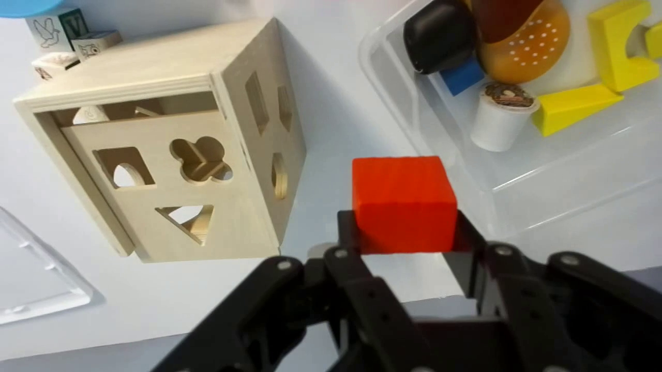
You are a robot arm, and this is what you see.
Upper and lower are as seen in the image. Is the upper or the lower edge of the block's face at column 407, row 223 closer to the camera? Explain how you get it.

Normal (right, down, forward): (0.01, 0.38, -0.92)
Result: the upper edge

